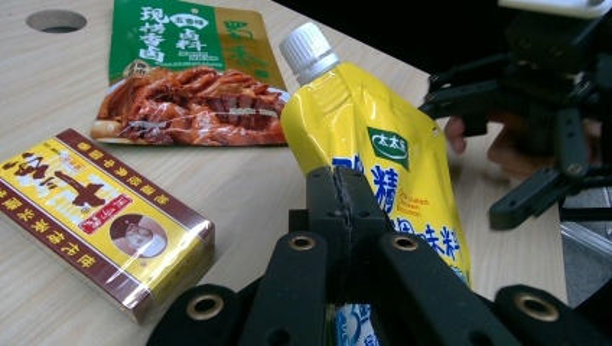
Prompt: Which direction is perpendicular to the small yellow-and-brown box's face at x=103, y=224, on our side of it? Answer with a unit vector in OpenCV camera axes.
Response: x=0.21, y=-0.64, z=-0.74

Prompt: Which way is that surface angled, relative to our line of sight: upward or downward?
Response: up

